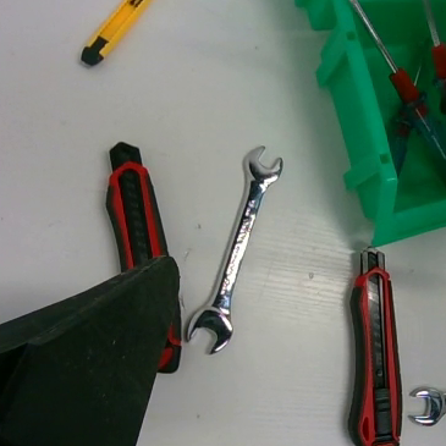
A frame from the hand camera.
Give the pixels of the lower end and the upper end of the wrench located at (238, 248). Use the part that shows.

(205, 352) and (269, 148)

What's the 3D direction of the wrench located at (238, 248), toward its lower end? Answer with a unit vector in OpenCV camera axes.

x=-0.30, y=0.94, z=-0.16

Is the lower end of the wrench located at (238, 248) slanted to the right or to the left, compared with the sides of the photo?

To the left

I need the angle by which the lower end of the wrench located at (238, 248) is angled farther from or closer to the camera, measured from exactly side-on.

Closer to the camera by 7°

